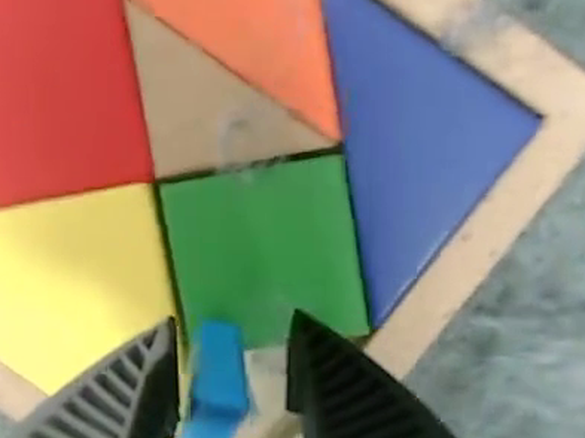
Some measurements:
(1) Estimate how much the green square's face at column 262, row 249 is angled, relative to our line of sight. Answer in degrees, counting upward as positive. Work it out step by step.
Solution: Normal (right, down, forward): (-0.01, 0.19, -0.98)
Result: -13
